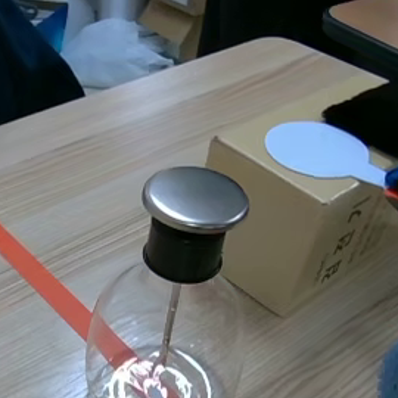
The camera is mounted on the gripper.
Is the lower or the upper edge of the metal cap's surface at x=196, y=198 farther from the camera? Upper.
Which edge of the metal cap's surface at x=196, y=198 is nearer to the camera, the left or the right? Left.
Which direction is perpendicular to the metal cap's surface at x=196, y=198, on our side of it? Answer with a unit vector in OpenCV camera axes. [0.16, -0.79, -0.59]
